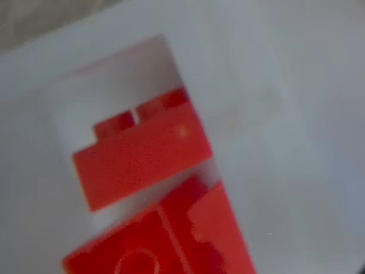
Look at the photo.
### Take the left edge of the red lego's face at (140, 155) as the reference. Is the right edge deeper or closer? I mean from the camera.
closer

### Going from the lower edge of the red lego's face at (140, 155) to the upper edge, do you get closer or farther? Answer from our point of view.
closer

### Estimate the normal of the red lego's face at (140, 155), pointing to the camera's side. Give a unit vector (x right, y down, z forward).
x=-0.54, y=0.31, z=-0.78

